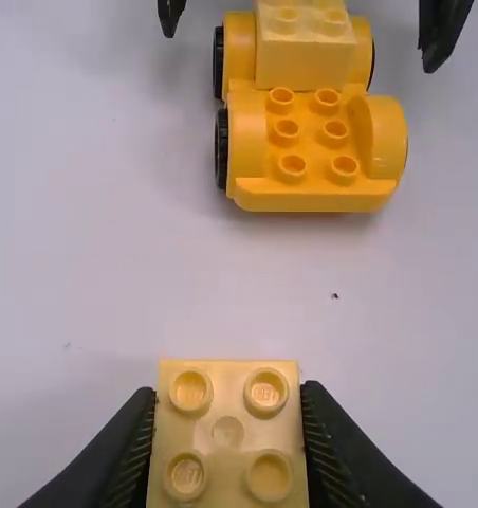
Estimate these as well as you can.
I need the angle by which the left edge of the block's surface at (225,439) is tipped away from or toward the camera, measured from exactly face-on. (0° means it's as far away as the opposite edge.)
0 degrees.
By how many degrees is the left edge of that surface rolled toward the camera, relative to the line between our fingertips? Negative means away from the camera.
0
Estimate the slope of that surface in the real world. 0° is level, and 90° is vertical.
3 degrees.
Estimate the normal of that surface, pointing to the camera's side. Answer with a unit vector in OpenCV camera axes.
(0.02, -0.51, -0.86)
